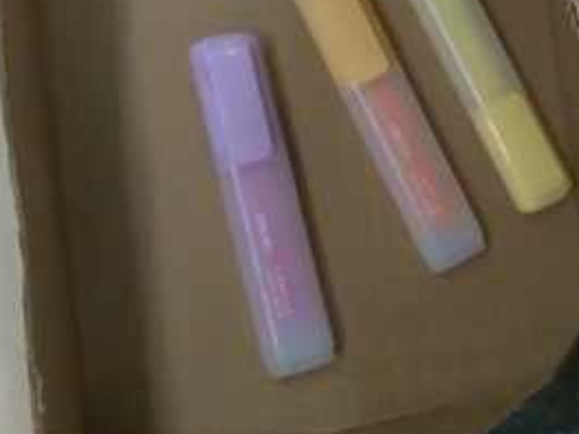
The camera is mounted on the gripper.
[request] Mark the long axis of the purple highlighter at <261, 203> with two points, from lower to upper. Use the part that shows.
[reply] <305, 370> and <218, 35>
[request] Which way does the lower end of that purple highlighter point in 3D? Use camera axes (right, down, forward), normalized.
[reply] (0.25, 0.96, 0.07)
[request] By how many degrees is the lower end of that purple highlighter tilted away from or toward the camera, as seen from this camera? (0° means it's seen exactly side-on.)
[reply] 3 degrees away
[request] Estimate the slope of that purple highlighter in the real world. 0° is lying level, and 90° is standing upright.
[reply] 3 degrees
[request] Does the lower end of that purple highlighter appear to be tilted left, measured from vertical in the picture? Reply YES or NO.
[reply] NO
